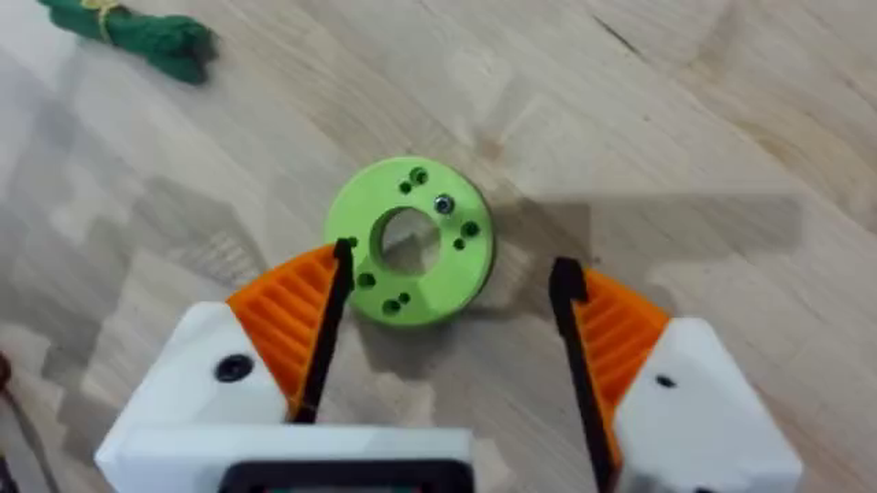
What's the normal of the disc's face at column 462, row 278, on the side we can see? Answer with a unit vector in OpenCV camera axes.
(-0.16, 0.05, -0.99)
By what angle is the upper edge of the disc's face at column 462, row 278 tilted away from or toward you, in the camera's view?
6° toward.
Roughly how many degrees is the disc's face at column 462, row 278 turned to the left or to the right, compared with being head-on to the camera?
7° left.
